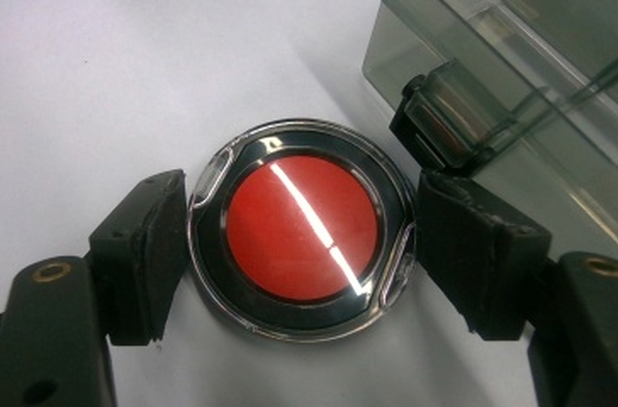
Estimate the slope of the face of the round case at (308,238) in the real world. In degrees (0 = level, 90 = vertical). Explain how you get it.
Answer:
Normal (right, down, forward): (0.06, -0.28, -0.96)
Up: (0.09, -0.35, -0.93)
Result: 5°
